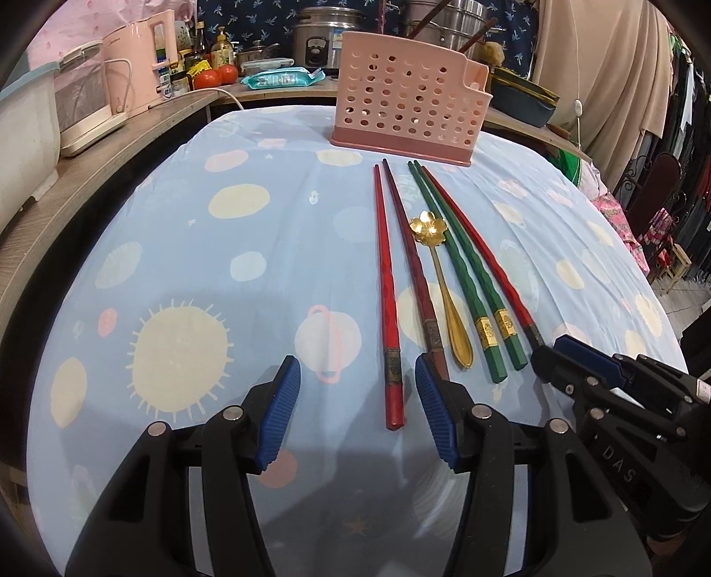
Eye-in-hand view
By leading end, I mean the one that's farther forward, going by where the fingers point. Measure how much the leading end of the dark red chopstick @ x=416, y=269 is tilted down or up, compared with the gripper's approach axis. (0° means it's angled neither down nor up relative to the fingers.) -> up by 36°
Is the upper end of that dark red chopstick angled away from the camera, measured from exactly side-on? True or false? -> true
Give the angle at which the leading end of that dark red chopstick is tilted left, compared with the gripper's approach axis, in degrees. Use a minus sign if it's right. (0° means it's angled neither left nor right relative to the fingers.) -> 3
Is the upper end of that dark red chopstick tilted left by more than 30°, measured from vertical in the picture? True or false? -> false
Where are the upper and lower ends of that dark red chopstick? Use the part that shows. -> x=384, y=159 and x=441, y=381
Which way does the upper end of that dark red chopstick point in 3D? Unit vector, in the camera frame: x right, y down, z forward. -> (-0.05, -0.78, 0.62)
